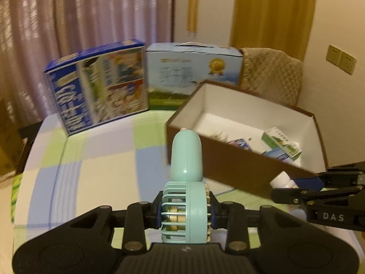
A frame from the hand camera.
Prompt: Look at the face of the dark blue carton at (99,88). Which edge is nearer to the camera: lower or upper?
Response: the upper edge

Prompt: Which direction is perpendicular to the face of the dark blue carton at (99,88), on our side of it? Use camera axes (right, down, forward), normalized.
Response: x=0.48, y=0.61, z=-0.63

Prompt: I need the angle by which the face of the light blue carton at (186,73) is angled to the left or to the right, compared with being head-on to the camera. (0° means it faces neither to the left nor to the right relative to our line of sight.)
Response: 1° to the left

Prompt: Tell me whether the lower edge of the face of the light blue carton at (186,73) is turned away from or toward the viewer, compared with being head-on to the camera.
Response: away from the viewer

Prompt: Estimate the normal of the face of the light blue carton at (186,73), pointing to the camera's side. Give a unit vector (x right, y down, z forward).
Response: x=-0.03, y=0.67, z=-0.75

